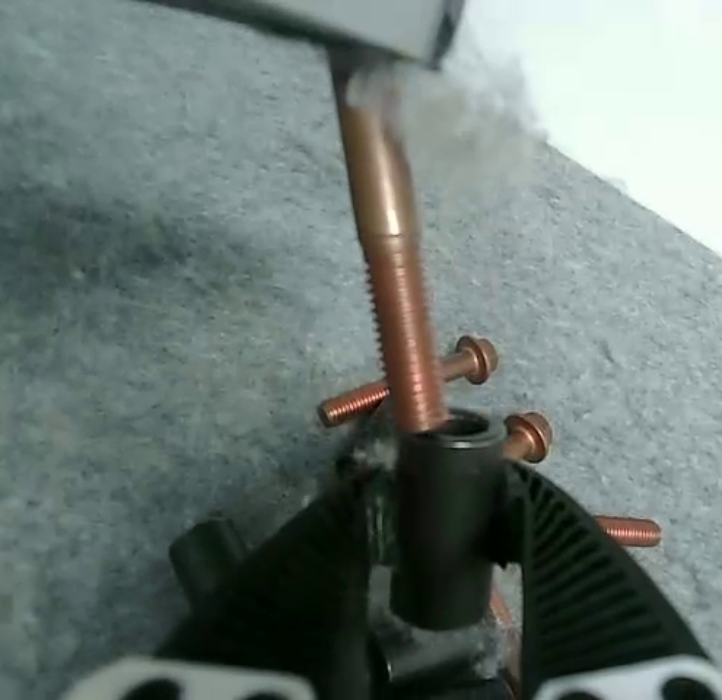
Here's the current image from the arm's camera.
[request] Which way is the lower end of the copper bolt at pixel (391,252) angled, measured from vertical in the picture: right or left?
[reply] right
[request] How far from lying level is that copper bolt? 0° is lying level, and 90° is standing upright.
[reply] 50°
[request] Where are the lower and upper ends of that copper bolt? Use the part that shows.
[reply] (422,431) and (357,53)
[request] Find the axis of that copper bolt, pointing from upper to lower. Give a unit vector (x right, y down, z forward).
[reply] x=0.18, y=0.96, z=0.20
